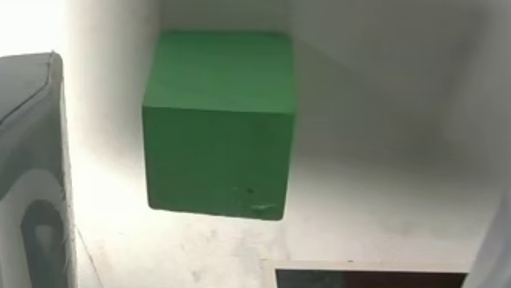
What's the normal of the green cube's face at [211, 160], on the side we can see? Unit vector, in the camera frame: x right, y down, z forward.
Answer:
x=-0.01, y=0.62, z=-0.78
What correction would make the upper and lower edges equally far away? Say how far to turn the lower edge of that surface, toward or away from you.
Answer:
turn it 40° toward me
